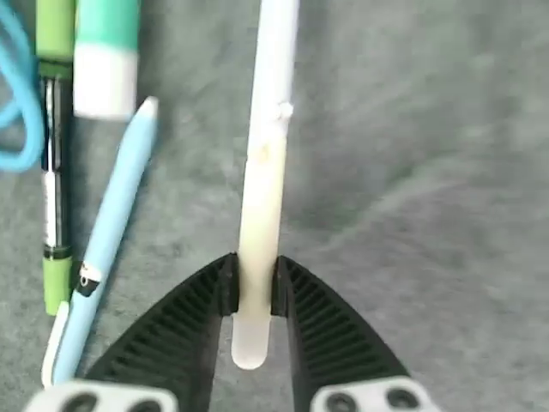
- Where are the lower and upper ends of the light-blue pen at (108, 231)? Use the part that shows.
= (59, 384) and (151, 96)
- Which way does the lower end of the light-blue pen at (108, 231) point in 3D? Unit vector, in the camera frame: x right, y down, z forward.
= [-0.37, 0.90, 0.21]
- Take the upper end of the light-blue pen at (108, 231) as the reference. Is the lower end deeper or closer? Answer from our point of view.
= Deeper
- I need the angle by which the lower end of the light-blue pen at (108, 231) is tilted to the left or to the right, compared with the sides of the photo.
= 18 degrees left
